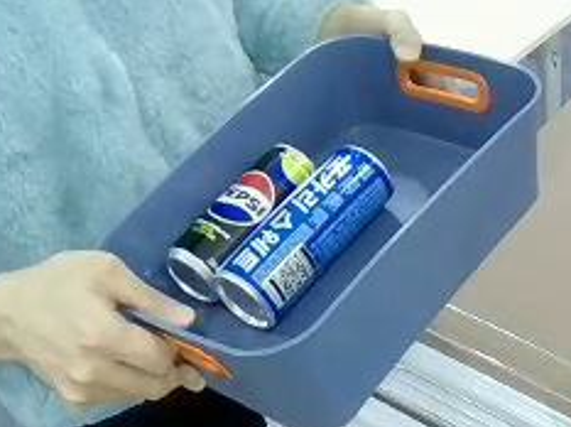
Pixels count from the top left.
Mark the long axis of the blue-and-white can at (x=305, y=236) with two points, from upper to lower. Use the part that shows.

(x=378, y=160) and (x=235, y=315)

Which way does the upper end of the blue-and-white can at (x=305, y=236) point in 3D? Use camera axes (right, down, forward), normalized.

x=0.61, y=-0.66, z=0.43

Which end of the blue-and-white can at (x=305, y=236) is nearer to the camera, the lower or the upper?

The lower end.

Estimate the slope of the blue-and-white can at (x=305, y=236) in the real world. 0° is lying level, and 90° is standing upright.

2 deg.

